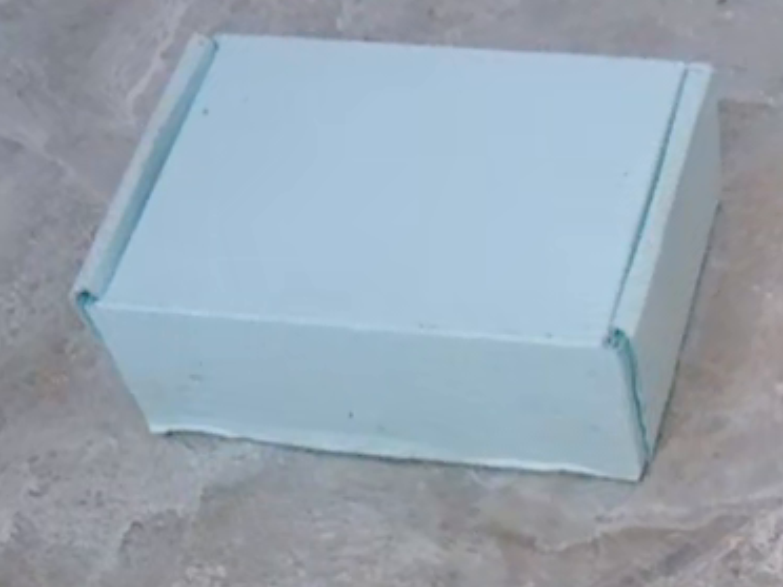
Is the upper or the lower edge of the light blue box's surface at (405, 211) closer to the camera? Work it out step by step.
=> Normal (right, down, forward): [-0.28, -0.73, -0.63]
Result: lower
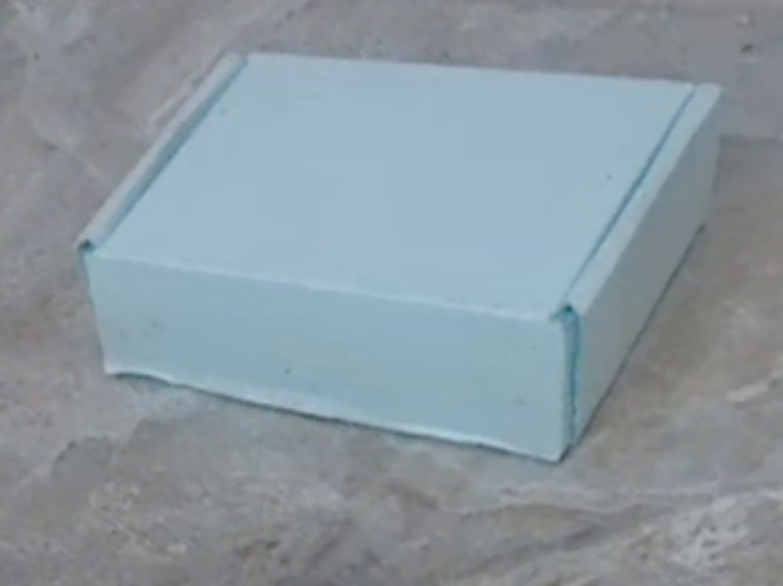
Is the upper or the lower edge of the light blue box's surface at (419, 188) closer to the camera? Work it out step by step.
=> Normal (right, down, forward): [-0.11, -0.81, -0.58]
Result: lower
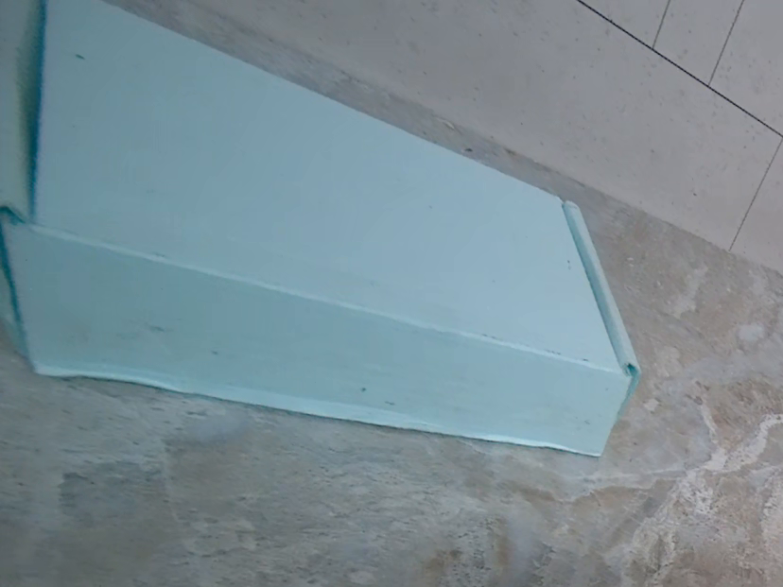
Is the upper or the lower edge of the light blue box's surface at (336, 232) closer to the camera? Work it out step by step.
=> Normal (right, down, forward): [0.23, -0.76, -0.60]
Result: lower
